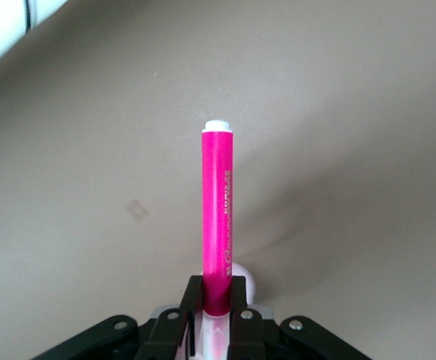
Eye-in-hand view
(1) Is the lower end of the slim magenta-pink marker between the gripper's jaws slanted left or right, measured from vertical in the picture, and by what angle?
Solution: 0 degrees
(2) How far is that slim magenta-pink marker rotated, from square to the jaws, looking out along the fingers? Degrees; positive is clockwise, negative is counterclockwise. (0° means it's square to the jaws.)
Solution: 1
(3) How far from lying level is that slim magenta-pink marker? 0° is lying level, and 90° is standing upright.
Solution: 4 degrees
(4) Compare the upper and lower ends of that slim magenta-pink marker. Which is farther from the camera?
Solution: Lower
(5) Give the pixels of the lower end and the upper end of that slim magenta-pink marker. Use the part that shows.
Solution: (217,315) and (217,120)
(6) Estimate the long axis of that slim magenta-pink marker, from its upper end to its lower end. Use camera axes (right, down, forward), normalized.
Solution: x=0.00, y=0.99, z=0.10
